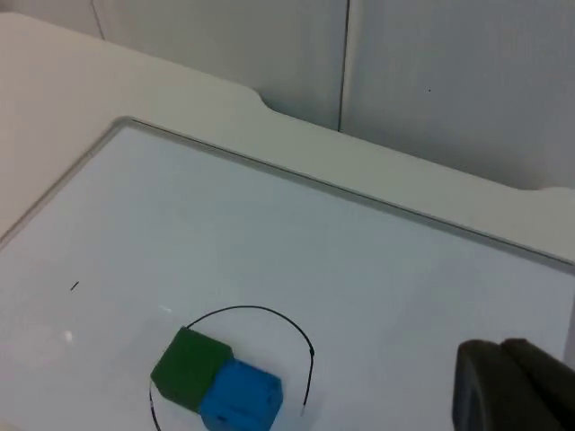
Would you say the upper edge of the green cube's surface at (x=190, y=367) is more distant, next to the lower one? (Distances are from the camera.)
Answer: Yep
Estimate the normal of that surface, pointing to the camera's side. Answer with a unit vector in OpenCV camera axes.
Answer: x=-0.05, y=-0.63, z=-0.77
